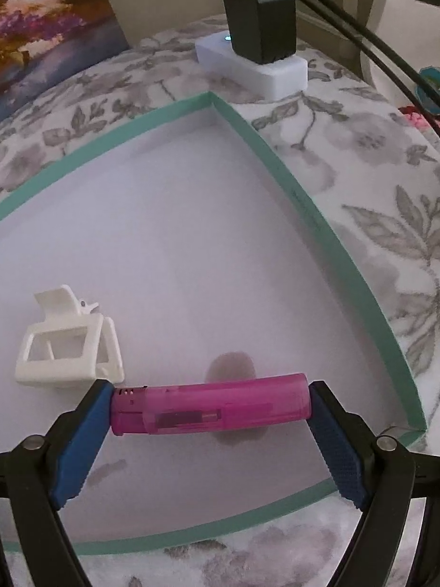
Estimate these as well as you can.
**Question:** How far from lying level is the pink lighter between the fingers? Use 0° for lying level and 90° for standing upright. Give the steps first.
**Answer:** Ends: right (309, 395); left (110, 412)
Axis, left to right (right, down, forward): [1.00, -0.09, 0.02]
Up: [-0.13, -0.33, -0.93]
Result: 7 degrees

